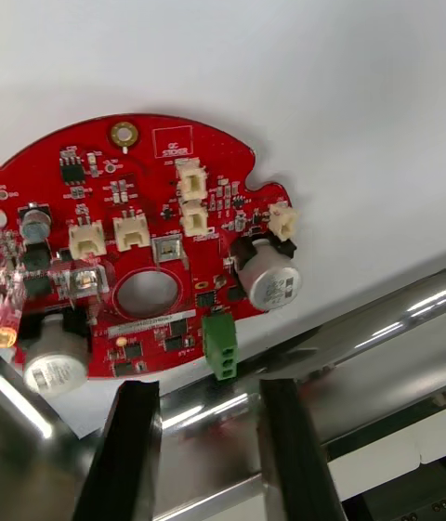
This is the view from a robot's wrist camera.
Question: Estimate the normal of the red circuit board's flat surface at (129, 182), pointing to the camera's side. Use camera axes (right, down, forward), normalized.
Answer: [0.20, 0.61, -0.77]

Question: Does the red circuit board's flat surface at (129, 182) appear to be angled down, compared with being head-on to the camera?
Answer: yes

